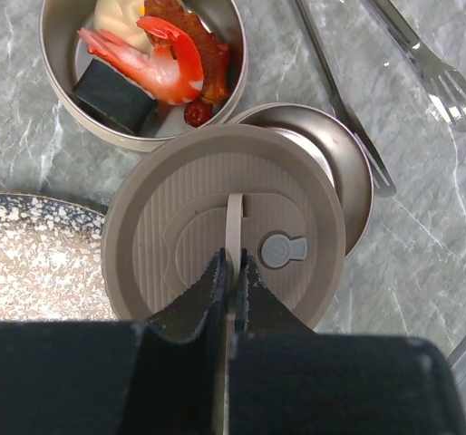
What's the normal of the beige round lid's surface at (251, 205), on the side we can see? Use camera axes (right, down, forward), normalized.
[0.22, -0.01, -0.97]
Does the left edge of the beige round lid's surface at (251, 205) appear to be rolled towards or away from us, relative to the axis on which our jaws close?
towards
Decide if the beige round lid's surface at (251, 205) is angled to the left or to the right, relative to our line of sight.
right
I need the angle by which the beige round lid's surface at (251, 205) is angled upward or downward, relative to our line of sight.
3 degrees up
